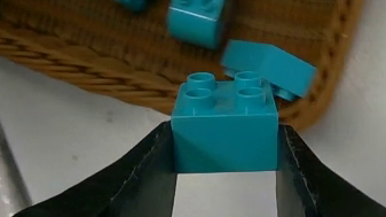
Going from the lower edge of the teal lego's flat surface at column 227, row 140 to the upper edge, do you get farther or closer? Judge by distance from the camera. closer
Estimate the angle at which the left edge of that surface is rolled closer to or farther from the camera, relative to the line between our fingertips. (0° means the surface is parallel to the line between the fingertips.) closer by 1°
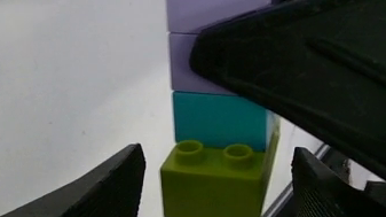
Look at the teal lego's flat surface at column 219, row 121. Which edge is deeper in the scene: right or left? left
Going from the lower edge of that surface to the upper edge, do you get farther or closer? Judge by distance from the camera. closer
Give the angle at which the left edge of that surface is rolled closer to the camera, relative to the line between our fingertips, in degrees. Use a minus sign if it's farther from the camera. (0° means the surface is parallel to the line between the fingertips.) -12
